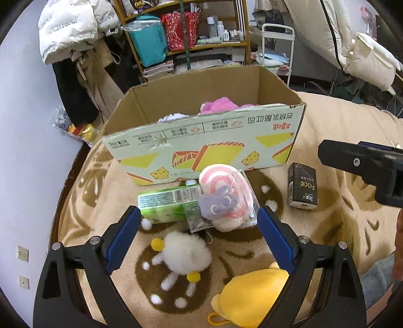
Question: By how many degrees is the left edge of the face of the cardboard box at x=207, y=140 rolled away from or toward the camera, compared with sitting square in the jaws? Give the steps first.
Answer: Normal (right, down, forward): (0.09, 0.80, -0.59)
Line between the fingertips: (1.00, 0.01, 0.03)
Result: 5 degrees toward.

